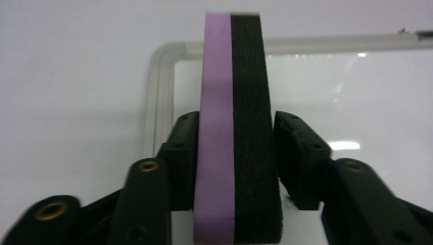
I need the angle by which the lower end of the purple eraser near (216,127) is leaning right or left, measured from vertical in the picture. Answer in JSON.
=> {"direction": "left", "degrees": 1}
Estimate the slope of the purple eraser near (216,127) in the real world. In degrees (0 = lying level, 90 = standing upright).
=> 1°.
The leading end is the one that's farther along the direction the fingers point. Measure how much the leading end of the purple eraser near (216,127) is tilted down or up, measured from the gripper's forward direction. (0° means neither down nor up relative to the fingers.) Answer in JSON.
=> {"direction": "up", "degrees": 46}
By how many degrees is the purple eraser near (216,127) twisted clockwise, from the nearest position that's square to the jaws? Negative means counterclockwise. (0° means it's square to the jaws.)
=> 2
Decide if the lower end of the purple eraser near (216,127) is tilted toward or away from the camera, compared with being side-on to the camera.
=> Toward.
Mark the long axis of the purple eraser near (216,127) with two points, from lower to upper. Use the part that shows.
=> (214,243) and (219,14)
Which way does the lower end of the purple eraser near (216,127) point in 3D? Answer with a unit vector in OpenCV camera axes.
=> x=-0.02, y=0.90, z=-0.44
